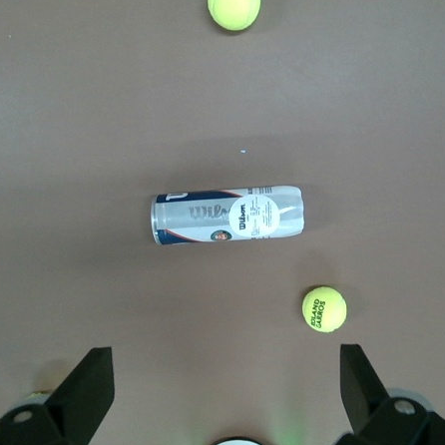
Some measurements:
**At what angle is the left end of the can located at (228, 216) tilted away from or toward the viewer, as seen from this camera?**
3° away.

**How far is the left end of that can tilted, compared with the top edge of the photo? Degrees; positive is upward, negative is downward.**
-5

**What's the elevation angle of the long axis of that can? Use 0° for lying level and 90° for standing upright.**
2°.

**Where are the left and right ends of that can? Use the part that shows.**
(151, 222) and (304, 210)

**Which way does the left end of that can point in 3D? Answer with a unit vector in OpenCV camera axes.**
x=-0.99, y=0.08, z=0.06

